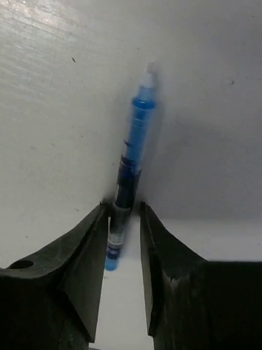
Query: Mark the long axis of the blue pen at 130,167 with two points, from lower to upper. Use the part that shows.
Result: 110,270 and 151,63
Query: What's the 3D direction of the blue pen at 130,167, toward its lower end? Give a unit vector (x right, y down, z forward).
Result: [-0.15, 0.75, 0.64]
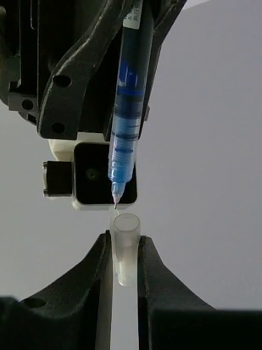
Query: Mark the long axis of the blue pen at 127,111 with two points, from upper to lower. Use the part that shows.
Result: 142,0 and 115,207
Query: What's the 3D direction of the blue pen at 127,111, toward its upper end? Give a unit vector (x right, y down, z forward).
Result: [0.13, -0.89, -0.43]
